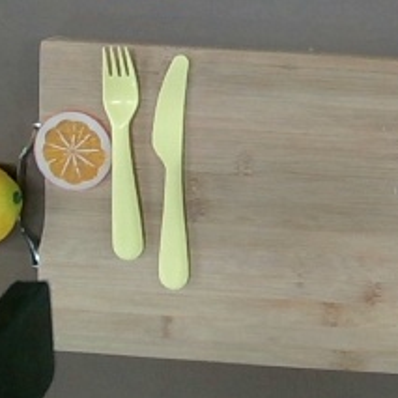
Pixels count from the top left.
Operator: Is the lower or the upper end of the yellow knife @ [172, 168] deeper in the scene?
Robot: lower
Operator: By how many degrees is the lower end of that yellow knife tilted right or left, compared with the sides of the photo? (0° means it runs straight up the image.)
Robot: right by 2 deg
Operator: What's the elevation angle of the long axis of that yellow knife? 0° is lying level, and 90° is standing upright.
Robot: 0 deg
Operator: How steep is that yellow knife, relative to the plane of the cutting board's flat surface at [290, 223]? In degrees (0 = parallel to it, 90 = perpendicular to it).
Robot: 1 deg
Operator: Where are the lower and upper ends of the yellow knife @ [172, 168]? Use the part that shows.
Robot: [176, 288] and [169, 55]
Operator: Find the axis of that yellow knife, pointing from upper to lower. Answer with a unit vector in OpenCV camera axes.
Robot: (0.04, 0.94, 0.34)
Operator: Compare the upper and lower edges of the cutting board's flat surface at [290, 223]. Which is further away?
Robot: lower
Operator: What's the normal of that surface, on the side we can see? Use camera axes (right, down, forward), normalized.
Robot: (-0.17, 0.36, -0.92)
